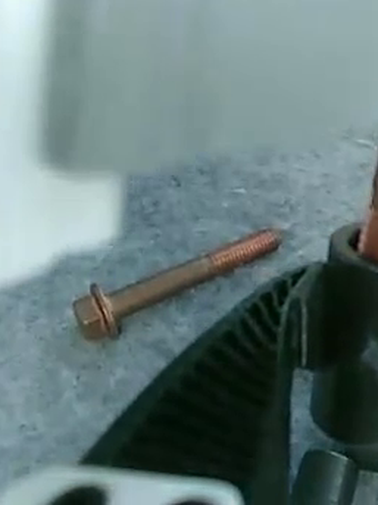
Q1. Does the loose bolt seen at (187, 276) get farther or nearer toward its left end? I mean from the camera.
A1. nearer

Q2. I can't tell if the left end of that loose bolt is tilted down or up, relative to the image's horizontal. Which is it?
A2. down

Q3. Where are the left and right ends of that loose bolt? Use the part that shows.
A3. (77, 324) and (284, 233)

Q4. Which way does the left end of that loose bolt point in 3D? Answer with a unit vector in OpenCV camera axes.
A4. x=-0.89, y=0.37, z=-0.26

